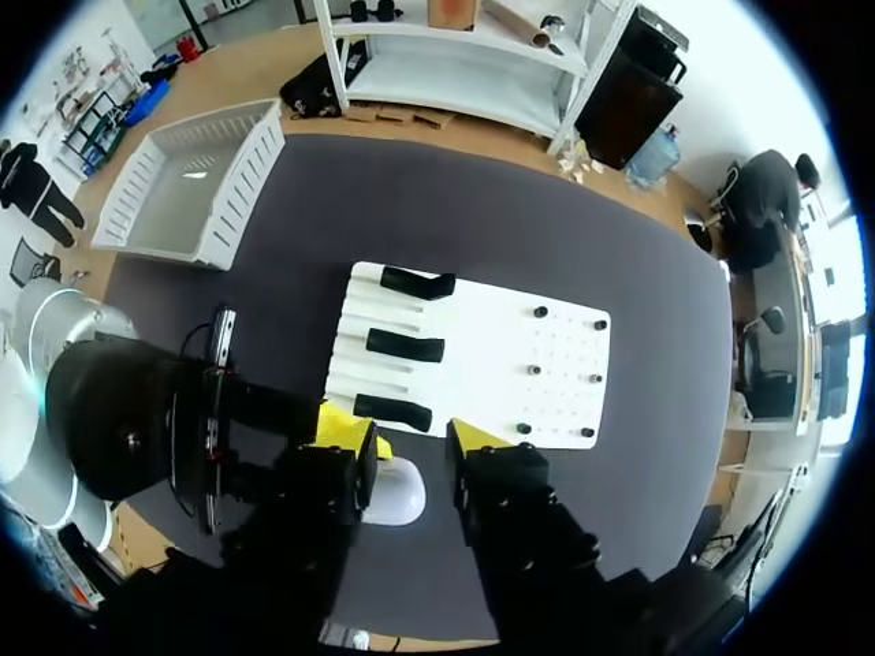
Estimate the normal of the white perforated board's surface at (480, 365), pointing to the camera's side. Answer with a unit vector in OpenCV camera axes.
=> [0.09, -0.16, -0.98]
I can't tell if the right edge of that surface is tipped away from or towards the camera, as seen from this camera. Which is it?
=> away
